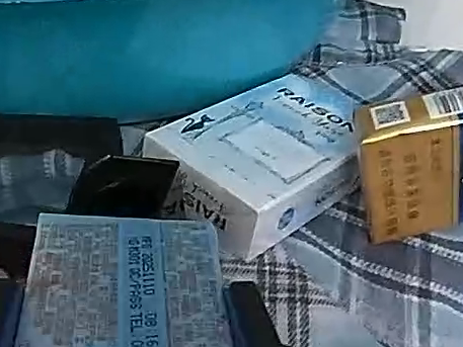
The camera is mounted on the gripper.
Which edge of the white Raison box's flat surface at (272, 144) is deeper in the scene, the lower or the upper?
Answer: Upper.
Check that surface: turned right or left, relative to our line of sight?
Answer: Right.
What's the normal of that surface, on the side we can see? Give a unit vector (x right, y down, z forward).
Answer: (0.14, -0.80, -0.58)
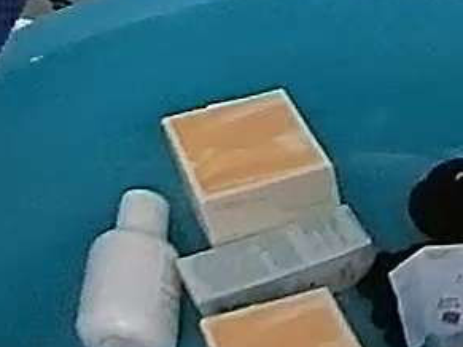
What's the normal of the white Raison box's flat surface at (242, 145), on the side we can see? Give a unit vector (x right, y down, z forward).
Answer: (-0.13, -0.66, -0.74)
